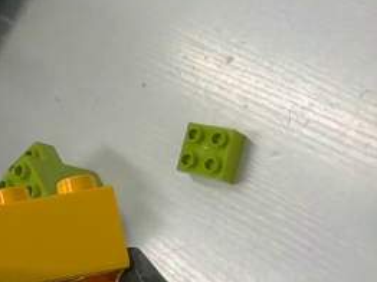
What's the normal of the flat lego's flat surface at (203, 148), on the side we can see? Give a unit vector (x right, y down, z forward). (-0.41, -0.18, -0.90)
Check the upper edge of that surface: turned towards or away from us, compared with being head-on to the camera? Away from us
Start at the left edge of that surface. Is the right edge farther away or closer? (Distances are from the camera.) Closer
